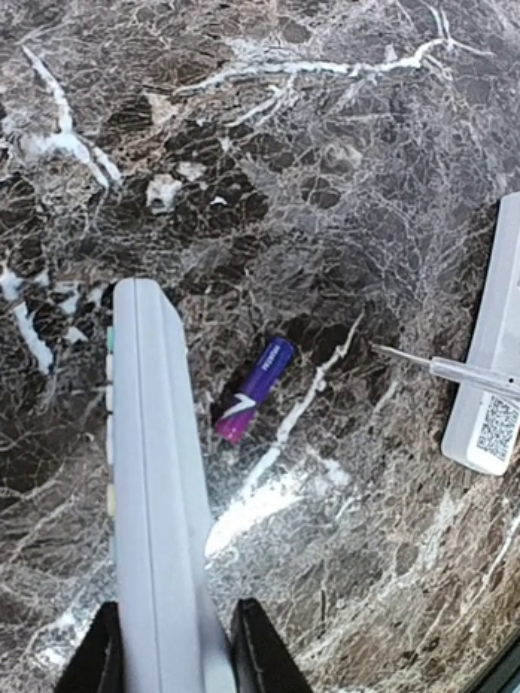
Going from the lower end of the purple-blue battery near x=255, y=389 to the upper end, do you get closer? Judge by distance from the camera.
No
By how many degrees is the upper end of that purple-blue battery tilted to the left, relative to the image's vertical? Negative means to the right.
-33
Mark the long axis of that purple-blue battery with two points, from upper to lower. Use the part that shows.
x=286, y=340 and x=223, y=437
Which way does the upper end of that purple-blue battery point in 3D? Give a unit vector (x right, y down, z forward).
(0.52, -0.78, 0.36)
